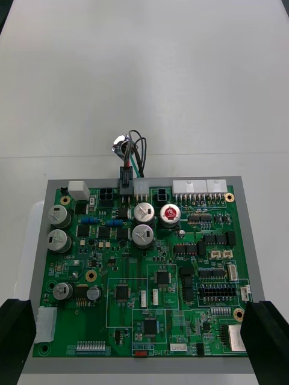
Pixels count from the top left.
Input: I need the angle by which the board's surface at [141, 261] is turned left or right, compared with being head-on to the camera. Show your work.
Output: Normal (right, down, forward): [-0.02, -0.39, -0.92]
Result: 2 deg left
